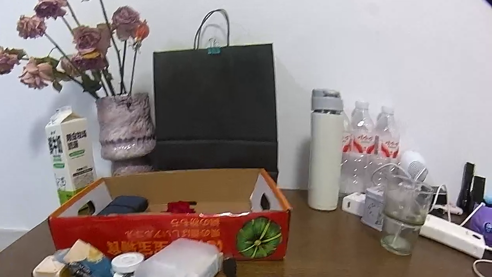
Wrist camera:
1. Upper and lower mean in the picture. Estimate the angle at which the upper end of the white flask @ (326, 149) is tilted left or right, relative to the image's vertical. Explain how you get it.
Ends: upper (327, 89); lower (321, 210)
Result: 3° right
